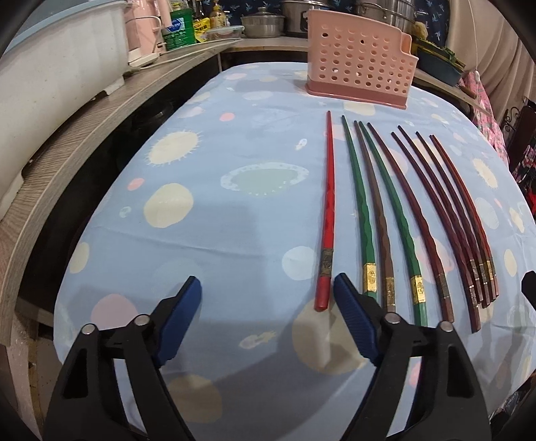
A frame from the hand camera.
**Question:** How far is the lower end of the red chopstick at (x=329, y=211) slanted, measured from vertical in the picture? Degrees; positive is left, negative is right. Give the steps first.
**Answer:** Ends: lower (x=320, y=311); upper (x=328, y=111)
Result: 2

